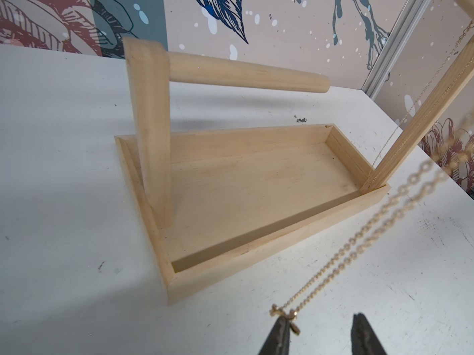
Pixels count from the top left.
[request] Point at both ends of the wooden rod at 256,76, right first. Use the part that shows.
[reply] 329,85 and 167,65
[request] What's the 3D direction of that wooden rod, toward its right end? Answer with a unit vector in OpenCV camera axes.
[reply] (0.88, -0.19, 0.42)
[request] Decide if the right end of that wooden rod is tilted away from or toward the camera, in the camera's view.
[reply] Away.
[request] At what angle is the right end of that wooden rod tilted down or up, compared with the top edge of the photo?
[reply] 7° down.
